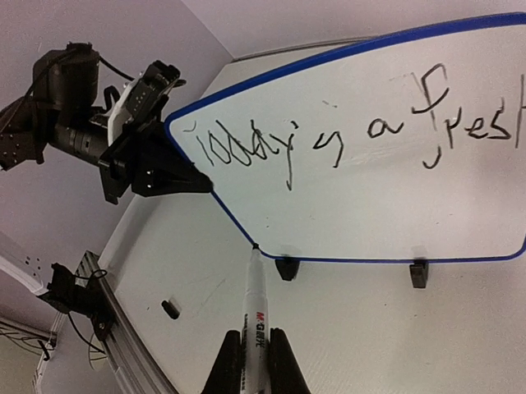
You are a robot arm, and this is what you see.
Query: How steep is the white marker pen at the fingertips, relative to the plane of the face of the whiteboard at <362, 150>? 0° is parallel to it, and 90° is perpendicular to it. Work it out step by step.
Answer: Ends: lower <254, 393>; upper <256, 245>
Axis, upper to lower (right, down, forward): (0.01, 0.46, -0.89)
Other normal: (-0.38, 0.71, -0.59)
Result: 58°
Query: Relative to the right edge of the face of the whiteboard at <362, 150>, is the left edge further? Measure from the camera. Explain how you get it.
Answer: Normal (right, down, forward): (-0.38, 0.71, -0.59)
Result: yes
